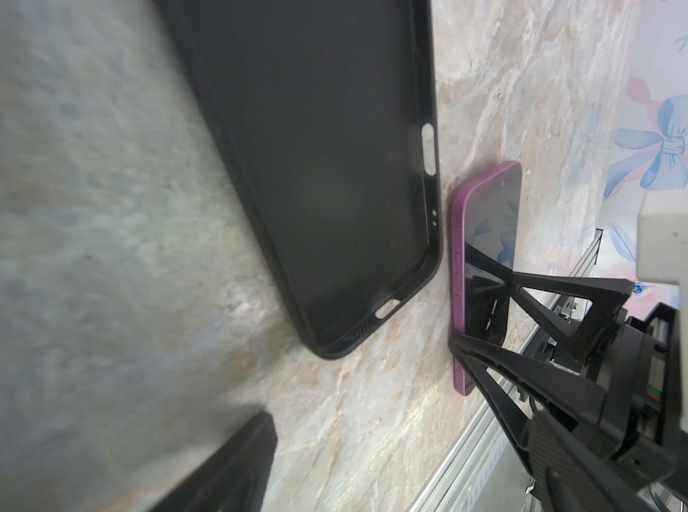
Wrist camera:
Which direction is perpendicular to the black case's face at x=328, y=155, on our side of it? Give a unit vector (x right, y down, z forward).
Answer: (0.59, 0.23, -0.77)
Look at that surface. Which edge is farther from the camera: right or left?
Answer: Right.
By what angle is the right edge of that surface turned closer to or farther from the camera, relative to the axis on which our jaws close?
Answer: 46 deg farther.
